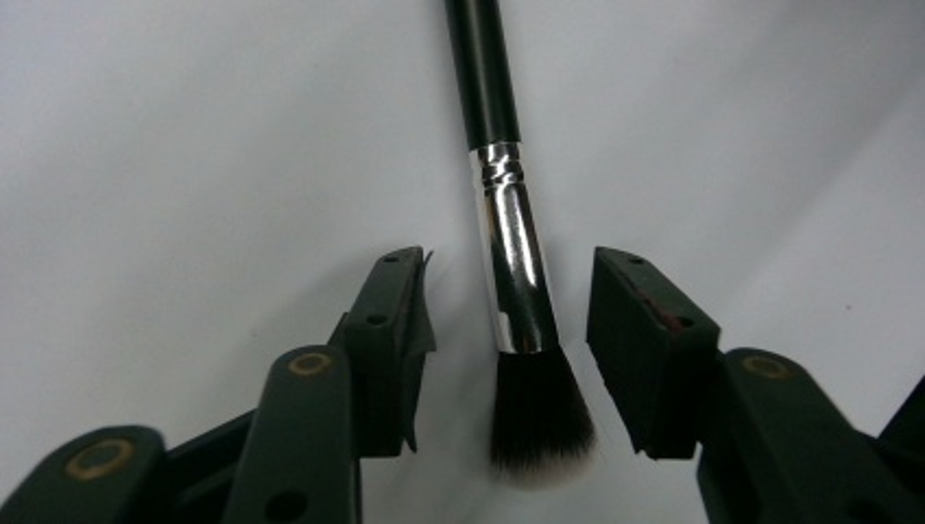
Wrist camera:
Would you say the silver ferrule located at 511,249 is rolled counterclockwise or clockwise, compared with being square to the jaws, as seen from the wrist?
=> CCW
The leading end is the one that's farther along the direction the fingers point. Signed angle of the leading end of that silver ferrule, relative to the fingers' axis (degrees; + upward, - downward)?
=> 74
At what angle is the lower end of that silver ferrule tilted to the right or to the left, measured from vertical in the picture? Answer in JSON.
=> {"direction": "right", "degrees": 9}
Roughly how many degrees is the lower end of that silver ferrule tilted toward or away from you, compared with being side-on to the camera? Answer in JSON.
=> {"direction": "away", "degrees": 1}
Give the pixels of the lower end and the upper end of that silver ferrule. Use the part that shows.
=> 528,353 and 494,144
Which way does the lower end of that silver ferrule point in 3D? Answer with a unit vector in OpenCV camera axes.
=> (0.16, 0.99, 0.03)
